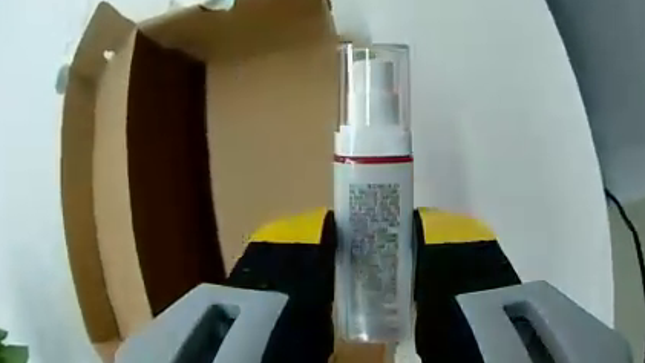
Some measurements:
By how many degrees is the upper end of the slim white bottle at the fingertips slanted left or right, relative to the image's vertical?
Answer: left by 1°
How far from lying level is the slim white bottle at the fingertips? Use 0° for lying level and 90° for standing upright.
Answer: 7°
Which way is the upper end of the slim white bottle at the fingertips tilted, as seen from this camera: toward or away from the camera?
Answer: toward
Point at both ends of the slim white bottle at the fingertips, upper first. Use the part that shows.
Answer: 371,44 and 377,342
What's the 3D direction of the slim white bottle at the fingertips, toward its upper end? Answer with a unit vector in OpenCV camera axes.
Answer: x=-0.02, y=-0.99, z=-0.12
